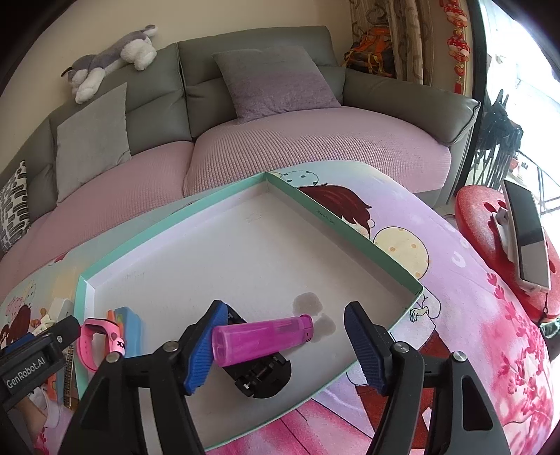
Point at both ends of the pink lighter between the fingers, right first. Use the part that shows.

(313,325) and (211,348)

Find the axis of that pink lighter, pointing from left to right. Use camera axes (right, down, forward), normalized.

(0.66, 0.20, 0.72)

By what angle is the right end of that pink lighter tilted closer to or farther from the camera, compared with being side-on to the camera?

Farther from the camera by 46°

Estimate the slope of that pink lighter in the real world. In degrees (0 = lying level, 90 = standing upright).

46°

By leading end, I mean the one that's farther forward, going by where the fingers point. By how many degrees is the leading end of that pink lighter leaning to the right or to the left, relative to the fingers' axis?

To the right by 43°

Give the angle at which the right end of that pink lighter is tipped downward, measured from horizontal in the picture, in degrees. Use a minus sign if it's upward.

-13

